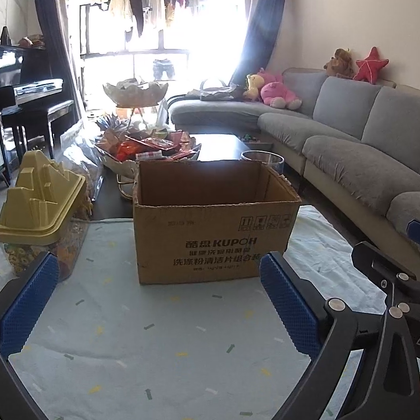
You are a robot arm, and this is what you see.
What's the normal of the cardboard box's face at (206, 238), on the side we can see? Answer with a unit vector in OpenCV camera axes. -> (0.19, 0.56, -0.81)
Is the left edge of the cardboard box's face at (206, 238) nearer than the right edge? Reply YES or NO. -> YES
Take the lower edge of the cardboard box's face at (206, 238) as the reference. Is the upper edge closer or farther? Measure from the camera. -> Closer.
